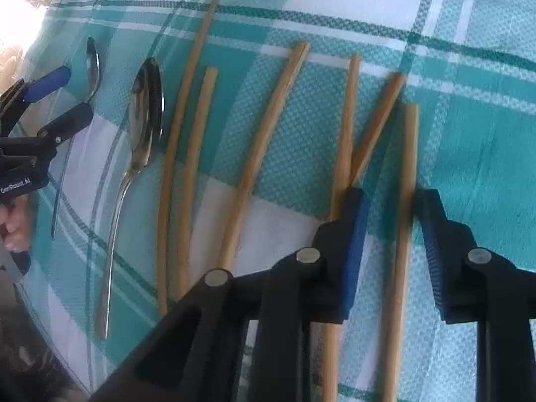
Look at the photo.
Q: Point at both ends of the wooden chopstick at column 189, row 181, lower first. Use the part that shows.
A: column 183, row 298 and column 214, row 66
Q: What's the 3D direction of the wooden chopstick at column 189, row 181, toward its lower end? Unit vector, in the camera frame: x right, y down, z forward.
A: (-0.13, 0.99, 0.01)
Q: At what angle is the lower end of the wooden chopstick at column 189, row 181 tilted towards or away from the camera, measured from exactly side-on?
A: 0°.
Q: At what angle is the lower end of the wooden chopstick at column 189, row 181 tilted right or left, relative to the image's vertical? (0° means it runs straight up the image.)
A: 8° left.
